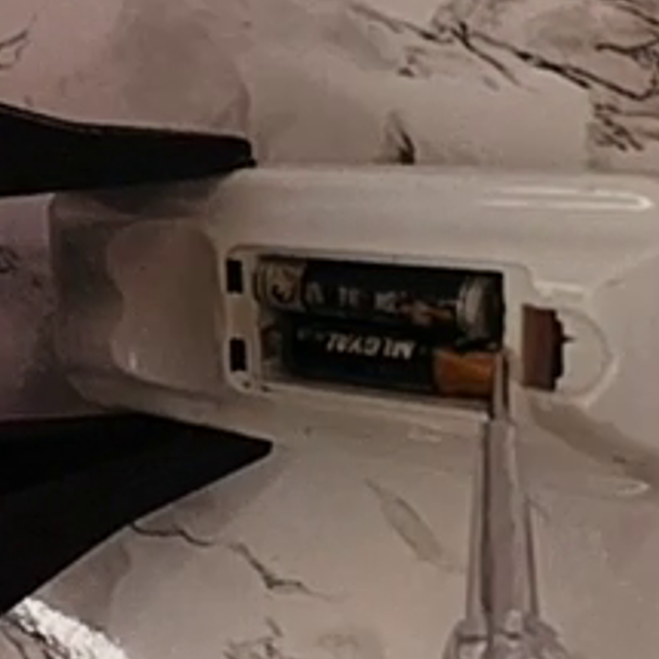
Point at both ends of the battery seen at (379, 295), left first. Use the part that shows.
(254, 278) and (504, 312)
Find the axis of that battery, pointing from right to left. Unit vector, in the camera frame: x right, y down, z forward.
x=-0.85, y=-0.13, z=0.50
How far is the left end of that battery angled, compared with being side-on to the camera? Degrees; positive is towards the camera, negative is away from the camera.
-28
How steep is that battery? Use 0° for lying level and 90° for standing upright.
11°
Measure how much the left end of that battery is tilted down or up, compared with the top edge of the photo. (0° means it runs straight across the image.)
8° up
